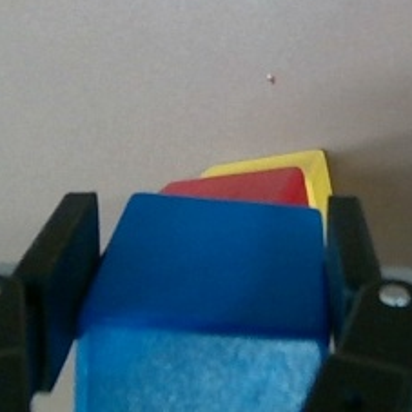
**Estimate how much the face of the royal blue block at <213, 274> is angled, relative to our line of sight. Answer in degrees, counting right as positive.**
-3

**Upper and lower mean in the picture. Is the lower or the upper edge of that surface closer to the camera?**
Lower

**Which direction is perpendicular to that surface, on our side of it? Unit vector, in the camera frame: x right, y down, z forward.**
(-0.04, -0.83, -0.56)

